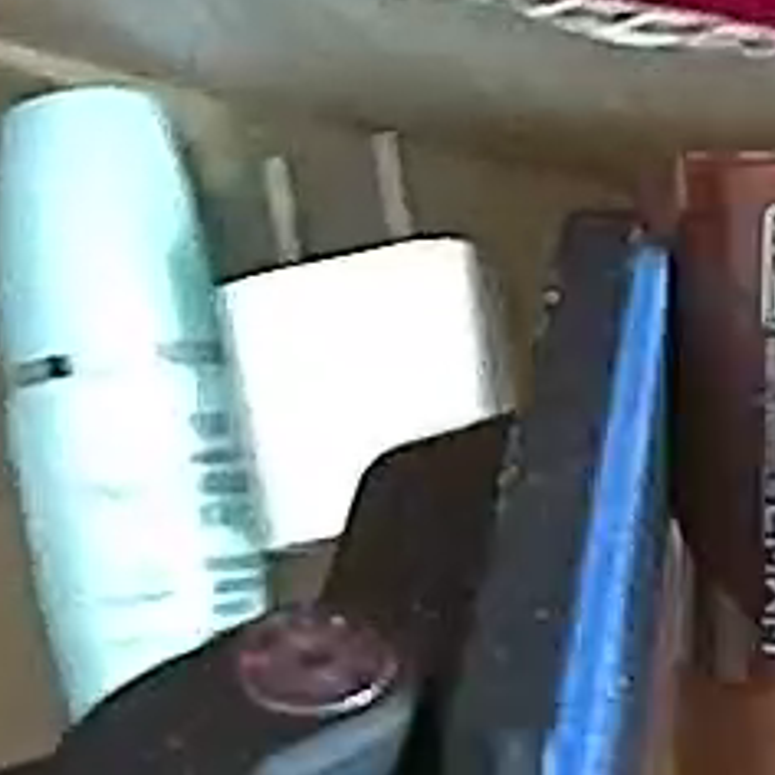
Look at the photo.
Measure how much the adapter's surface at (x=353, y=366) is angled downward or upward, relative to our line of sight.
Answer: 0 degrees
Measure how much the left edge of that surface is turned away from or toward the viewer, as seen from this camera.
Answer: away from the viewer by 14 degrees
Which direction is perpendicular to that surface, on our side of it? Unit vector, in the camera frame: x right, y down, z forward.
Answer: [-0.23, 0.02, -0.97]
